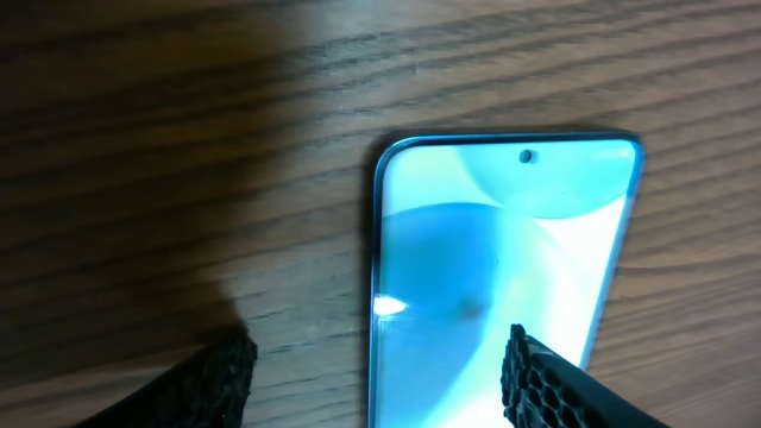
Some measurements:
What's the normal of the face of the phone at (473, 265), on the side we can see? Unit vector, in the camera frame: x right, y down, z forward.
(0.27, 0.37, -0.89)
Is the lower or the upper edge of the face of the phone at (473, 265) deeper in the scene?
Lower.
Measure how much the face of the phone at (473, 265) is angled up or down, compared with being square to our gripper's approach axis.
Up by 3 degrees.
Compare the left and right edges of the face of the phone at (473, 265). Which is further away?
Right.
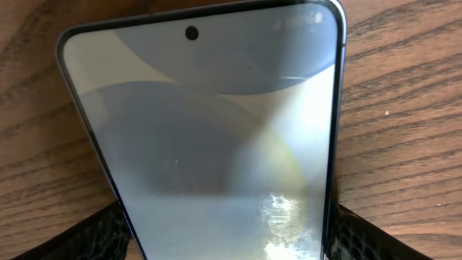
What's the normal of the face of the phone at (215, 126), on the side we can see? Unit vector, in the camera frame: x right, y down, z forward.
(-0.04, 0.42, -0.91)
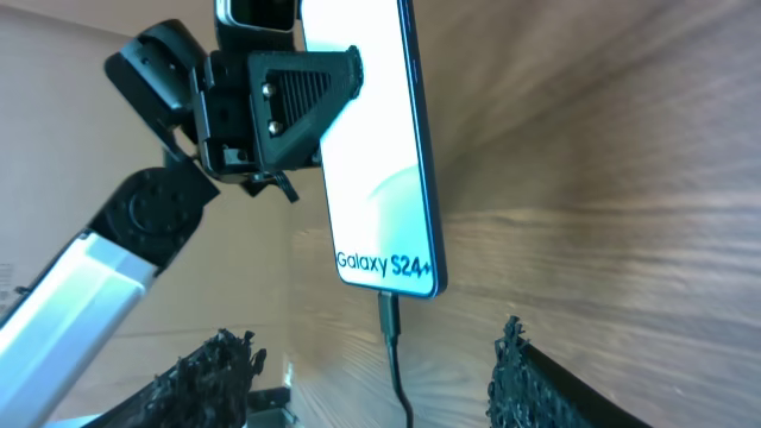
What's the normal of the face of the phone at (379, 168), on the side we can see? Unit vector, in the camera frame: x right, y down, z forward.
(-0.74, 0.14, -0.65)
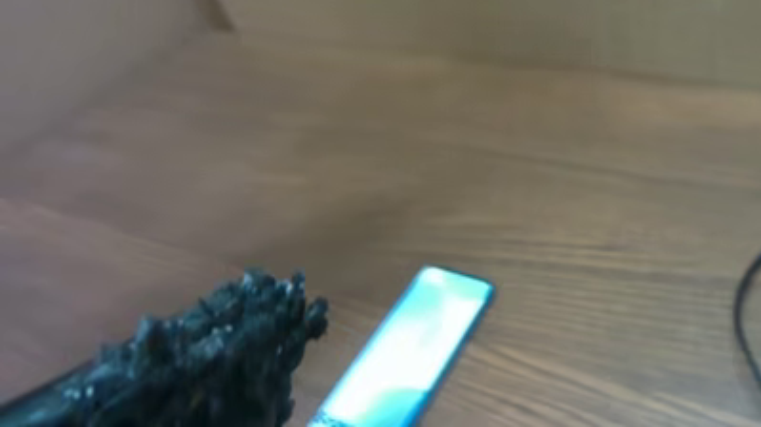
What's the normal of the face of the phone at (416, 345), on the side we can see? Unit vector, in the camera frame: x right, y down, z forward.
(-0.37, -0.67, -0.64)
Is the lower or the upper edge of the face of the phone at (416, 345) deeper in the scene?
Upper.
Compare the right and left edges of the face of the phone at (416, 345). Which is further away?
Left.
